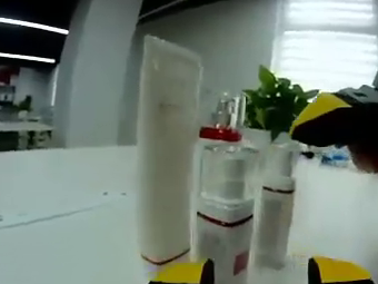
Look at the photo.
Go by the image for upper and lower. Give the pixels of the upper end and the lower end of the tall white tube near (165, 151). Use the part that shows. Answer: (180, 39) and (165, 264)
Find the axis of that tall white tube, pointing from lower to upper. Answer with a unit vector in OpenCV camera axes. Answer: (0.08, -1.00, -0.03)
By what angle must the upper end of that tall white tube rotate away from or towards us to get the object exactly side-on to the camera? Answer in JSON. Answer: {"turn": "away", "degrees": 6}
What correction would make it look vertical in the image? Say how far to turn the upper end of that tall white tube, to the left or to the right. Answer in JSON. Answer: {"turn": "left", "degrees": 4}
